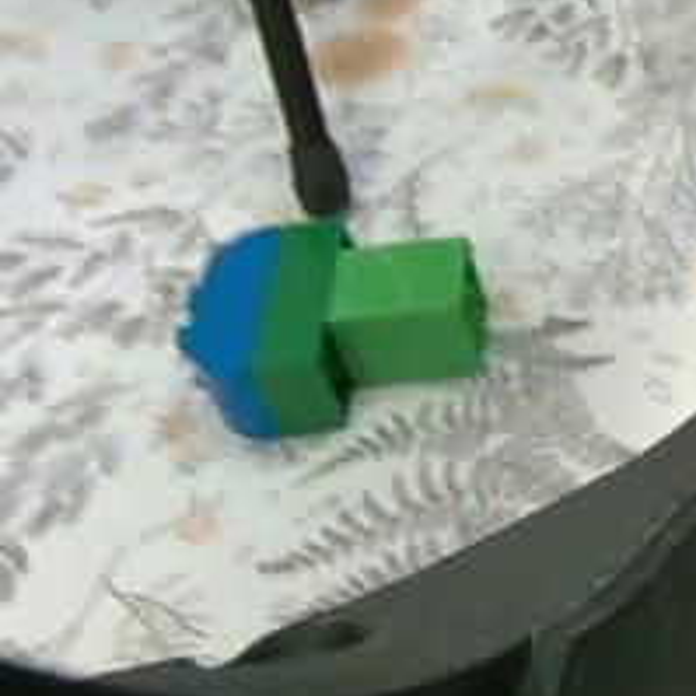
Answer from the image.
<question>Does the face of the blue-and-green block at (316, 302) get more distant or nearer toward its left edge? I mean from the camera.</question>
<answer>More distant</answer>
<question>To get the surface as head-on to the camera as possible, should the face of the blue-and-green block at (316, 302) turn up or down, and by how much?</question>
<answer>Turn it down by 44°</answer>
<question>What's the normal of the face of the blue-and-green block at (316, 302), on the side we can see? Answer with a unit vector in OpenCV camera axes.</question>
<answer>[-0.27, -0.65, -0.71]</answer>
